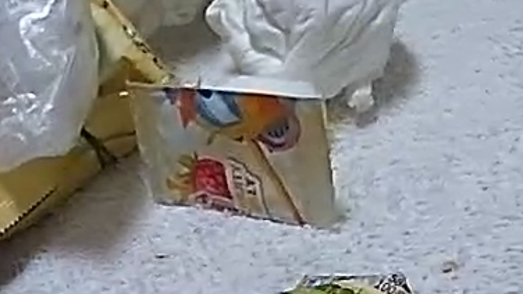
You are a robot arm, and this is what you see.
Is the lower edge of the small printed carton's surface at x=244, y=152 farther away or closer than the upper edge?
farther away
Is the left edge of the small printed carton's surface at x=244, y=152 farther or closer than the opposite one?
farther
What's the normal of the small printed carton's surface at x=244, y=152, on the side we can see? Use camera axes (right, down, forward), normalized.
x=-0.52, y=0.38, z=-0.76
